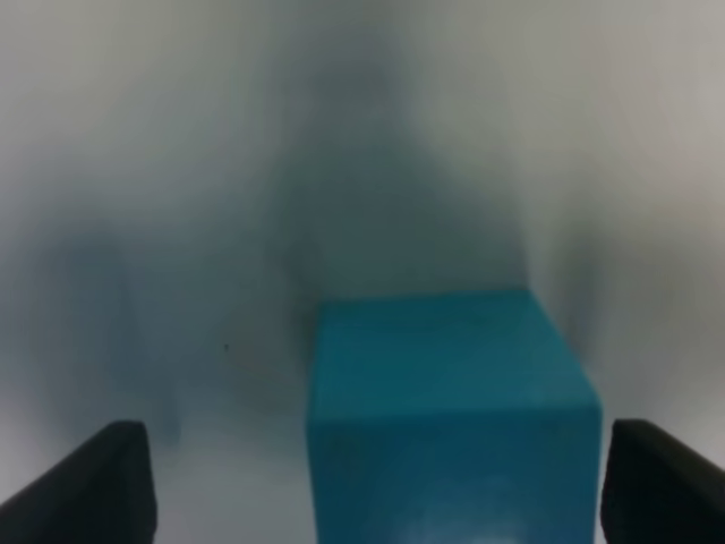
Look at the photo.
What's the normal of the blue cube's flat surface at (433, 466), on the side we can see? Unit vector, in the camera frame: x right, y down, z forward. [0.02, 0.26, -0.96]
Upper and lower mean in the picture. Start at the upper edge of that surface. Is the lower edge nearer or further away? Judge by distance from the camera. Further away
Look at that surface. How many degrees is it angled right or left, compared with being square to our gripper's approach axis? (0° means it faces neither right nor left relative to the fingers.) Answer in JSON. {"direction": "right", "degrees": 1}
